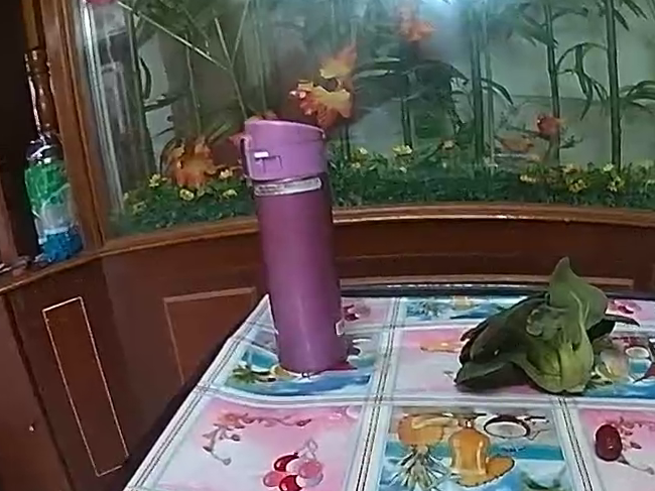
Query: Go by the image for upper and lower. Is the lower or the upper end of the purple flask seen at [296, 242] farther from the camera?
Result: Lower.
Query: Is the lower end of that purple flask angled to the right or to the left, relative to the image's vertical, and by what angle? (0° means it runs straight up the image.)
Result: 8 degrees right.
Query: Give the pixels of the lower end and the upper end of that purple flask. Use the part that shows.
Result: [315, 373] and [278, 113]
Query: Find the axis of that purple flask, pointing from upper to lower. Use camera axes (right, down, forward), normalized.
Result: [0.12, 0.96, 0.24]
